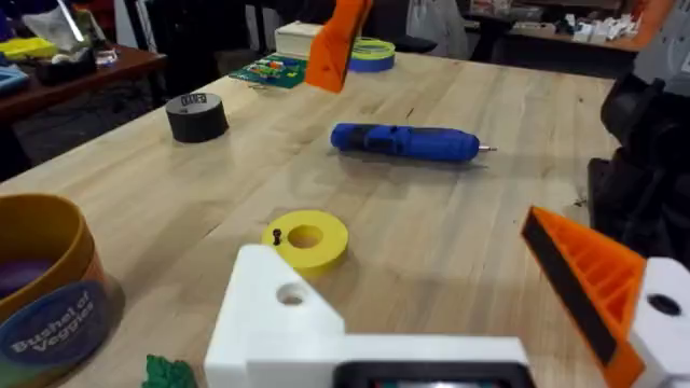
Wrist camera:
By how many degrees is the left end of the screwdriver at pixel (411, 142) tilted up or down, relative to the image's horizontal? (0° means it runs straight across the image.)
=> up by 6 degrees
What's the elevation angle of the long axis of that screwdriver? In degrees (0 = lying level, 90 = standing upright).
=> 1 degree
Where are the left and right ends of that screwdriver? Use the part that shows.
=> (331, 133) and (496, 151)
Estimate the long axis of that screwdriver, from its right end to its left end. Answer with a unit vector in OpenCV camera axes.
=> x=-0.96, y=-0.14, z=0.23
